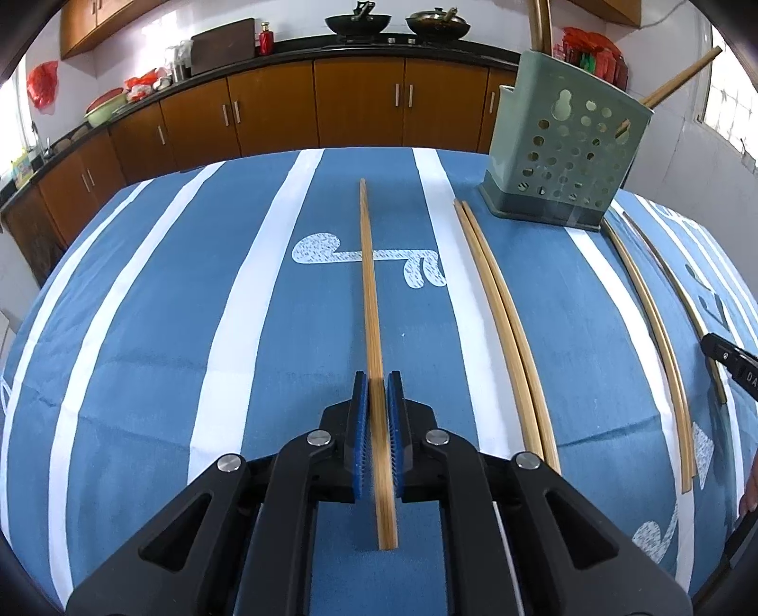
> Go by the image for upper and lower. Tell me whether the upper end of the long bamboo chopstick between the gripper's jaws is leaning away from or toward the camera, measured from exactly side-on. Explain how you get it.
Ends: upper [362, 178]; lower [388, 550]
Axis, lower to upper (right, down, forward): (-0.07, -0.76, 0.64)
Result: Away
